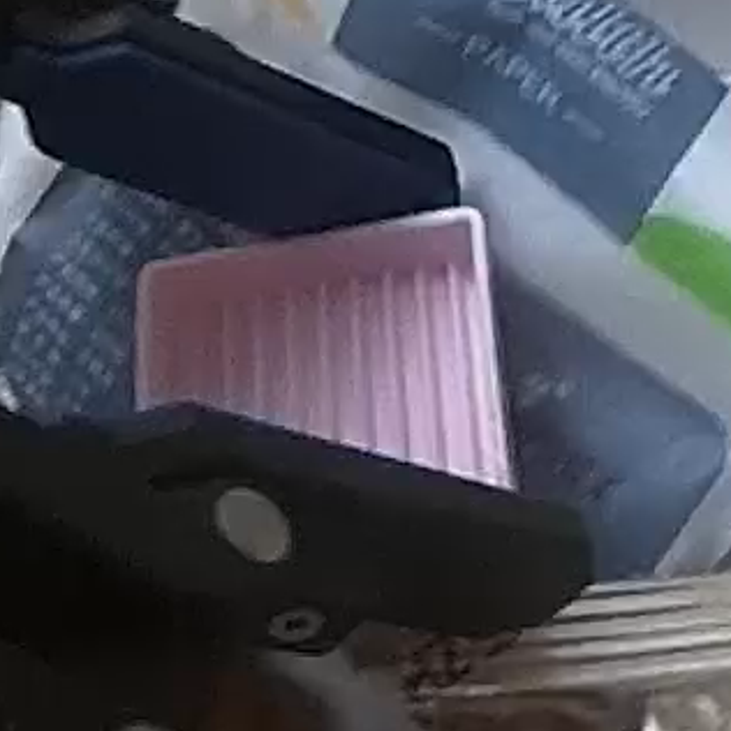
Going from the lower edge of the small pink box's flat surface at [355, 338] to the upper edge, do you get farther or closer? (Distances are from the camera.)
farther
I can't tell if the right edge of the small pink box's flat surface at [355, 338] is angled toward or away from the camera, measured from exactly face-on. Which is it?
toward
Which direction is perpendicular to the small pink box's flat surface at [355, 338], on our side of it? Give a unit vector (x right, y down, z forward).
(-0.29, -0.33, -0.90)
